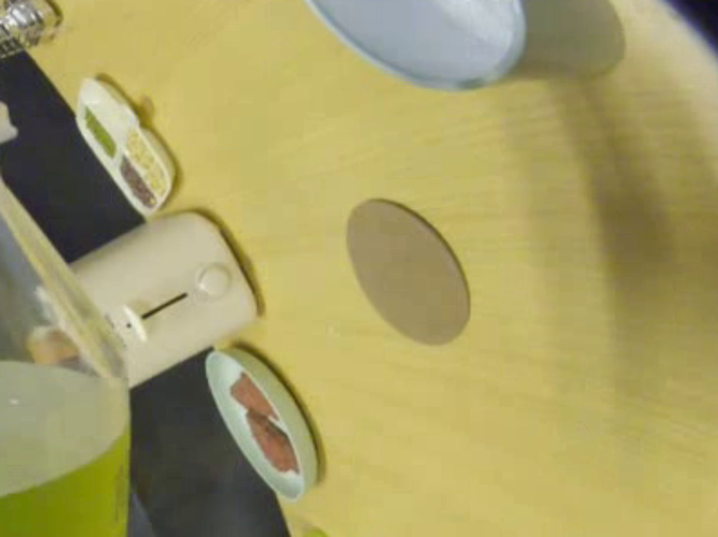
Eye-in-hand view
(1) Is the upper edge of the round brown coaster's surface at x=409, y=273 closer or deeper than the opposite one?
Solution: Closer
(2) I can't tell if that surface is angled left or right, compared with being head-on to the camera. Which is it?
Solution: Left
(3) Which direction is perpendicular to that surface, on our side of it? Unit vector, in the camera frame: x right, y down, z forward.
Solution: x=-0.76, y=0.40, z=-0.51
